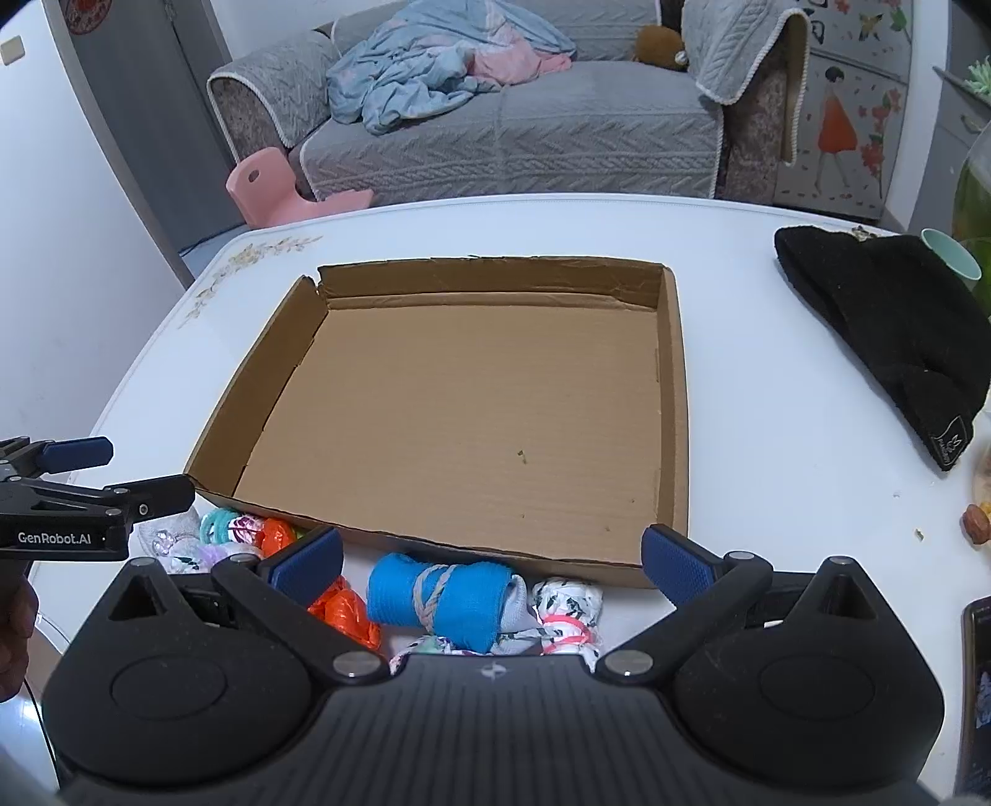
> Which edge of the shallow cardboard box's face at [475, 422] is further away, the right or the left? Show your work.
Normal (right, down, forward): (-0.17, -0.61, -0.78)
Result: the left edge
